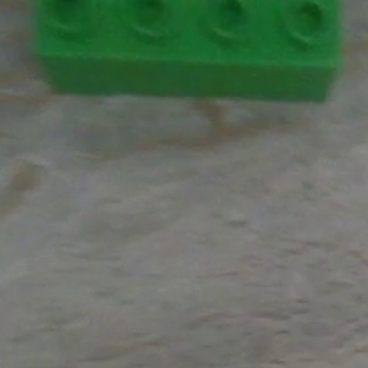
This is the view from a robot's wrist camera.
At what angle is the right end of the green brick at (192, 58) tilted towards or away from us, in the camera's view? 1 deg towards
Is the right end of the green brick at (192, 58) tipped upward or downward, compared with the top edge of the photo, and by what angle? 1 deg down
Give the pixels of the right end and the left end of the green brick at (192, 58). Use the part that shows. (340, 62) and (36, 56)
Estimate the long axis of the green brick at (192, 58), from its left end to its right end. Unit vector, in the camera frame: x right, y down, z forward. x=1.00, y=-0.03, z=-0.04
